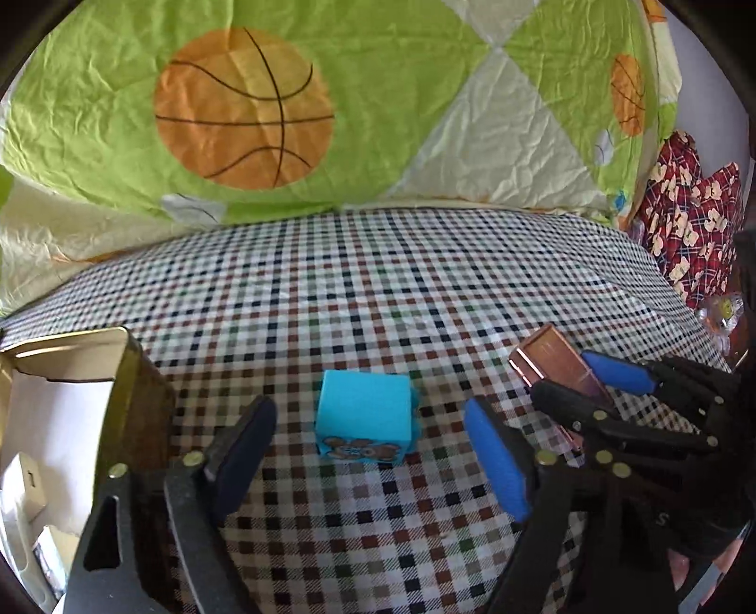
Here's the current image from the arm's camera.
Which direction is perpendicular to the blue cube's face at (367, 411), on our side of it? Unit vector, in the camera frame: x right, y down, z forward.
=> x=0.05, y=-0.71, z=-0.71
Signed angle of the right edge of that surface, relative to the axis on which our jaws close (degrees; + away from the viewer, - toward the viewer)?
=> 1
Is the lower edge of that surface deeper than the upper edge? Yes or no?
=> no
